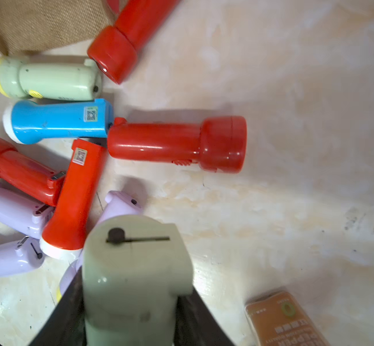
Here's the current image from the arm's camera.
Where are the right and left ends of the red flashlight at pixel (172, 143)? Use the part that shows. (246, 146) and (107, 140)
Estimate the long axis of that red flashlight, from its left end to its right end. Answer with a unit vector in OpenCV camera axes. (0.99, 0.09, -0.10)
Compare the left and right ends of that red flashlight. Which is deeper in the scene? The left end
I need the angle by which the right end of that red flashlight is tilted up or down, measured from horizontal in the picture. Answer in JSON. {"direction": "down", "degrees": 2}
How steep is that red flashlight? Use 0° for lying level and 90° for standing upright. 5 degrees
